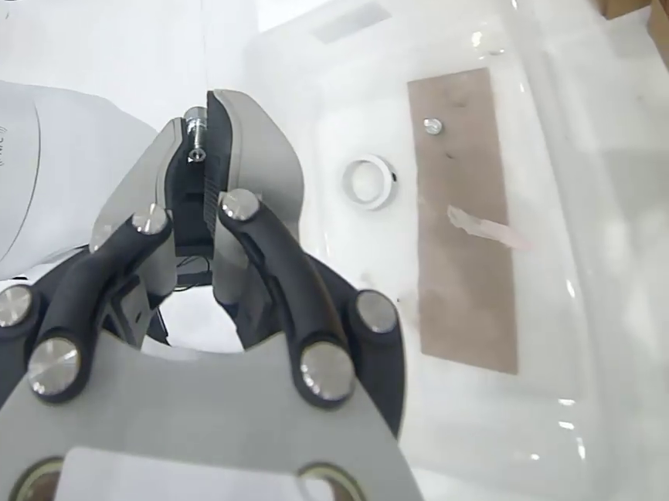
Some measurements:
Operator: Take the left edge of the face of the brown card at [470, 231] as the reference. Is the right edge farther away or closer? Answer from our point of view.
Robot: closer
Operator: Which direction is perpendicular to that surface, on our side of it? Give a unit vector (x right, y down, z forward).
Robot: x=-0.42, y=0.04, z=-0.91
